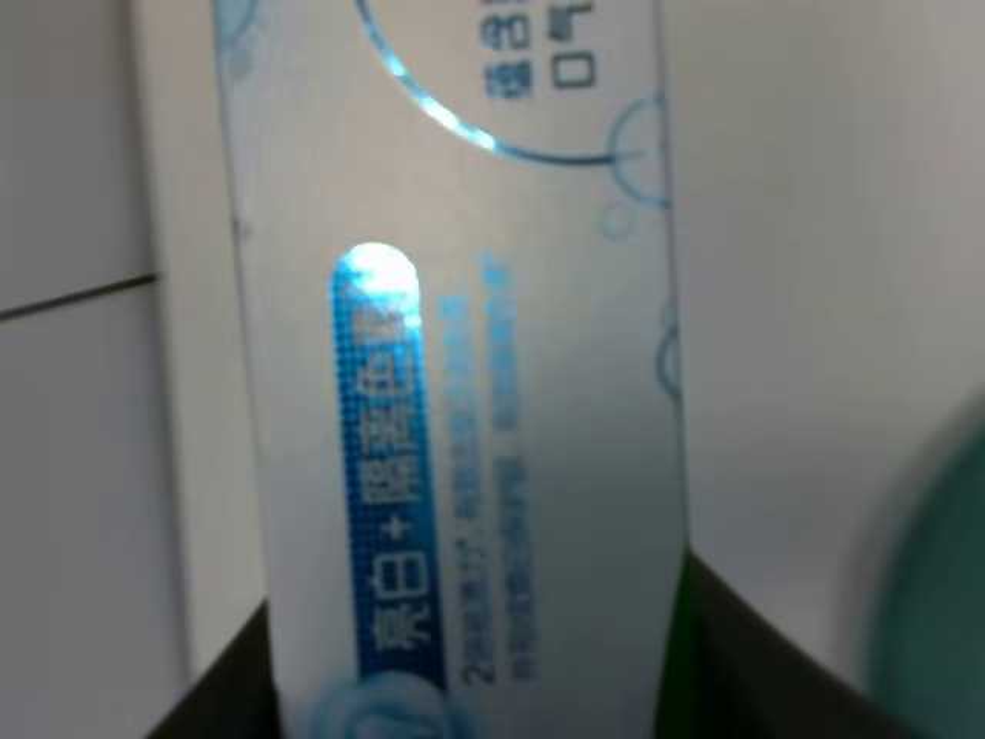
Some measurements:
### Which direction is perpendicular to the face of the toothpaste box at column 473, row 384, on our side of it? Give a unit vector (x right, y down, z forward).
x=0.06, y=0.07, z=-1.00

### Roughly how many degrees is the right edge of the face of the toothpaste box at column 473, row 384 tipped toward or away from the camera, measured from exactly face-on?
2 deg away from the camera.

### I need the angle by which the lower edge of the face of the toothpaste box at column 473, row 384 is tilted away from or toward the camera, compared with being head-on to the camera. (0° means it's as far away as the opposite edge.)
5 deg away from the camera.

